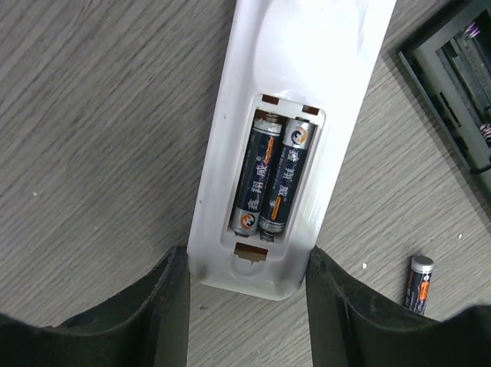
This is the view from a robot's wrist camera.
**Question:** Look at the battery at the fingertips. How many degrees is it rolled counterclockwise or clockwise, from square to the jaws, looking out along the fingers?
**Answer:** Clockwise by 15°

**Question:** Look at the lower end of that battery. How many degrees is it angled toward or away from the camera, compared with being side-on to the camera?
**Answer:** Away from the camera by 13°

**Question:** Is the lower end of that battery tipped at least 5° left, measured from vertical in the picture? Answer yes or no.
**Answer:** Yes

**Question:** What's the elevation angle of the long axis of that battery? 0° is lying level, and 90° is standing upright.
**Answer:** 1°

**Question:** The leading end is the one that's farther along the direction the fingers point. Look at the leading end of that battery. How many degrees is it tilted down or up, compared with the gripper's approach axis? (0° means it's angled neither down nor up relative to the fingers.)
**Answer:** Up by 59°

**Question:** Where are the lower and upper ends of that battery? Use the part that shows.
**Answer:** (241, 235) and (269, 113)

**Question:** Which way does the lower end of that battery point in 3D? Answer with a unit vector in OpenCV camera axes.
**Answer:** x=-0.22, y=0.94, z=0.25

